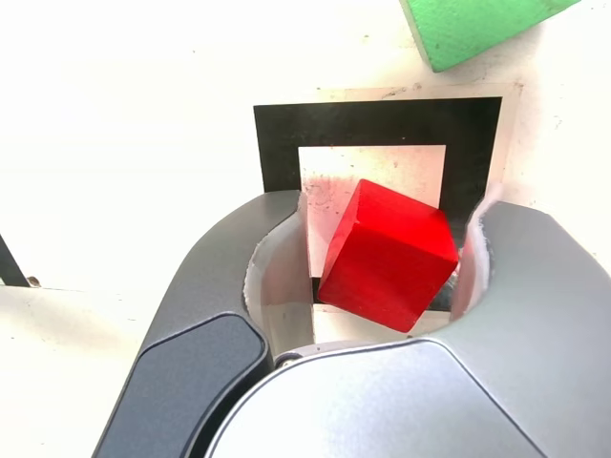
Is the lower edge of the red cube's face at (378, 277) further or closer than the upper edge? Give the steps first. Normal (right, down, forward): x=-0.17, y=0.47, z=-0.87
Result: further
